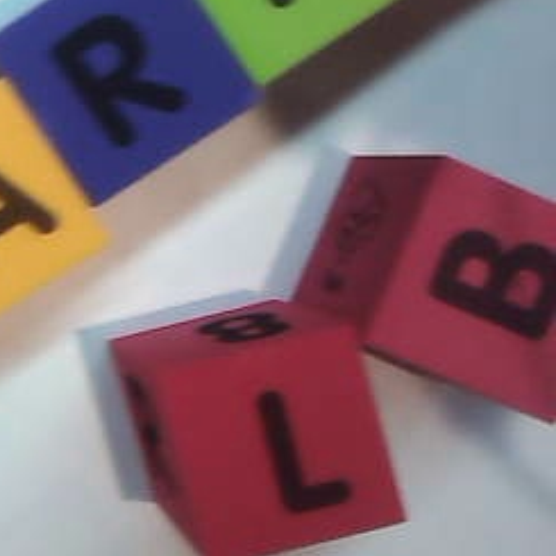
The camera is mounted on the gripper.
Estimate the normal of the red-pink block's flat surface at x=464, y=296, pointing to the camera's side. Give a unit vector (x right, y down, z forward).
[0.35, 0.12, -0.93]

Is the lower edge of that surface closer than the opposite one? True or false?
false

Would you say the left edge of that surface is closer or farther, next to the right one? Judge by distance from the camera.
closer

